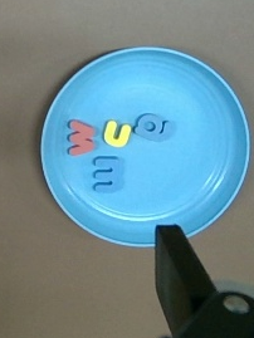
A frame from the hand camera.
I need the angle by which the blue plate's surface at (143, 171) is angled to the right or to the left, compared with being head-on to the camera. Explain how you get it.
Normal (right, down, forward): (0.12, 0.36, -0.93)
Result: Right by 9°

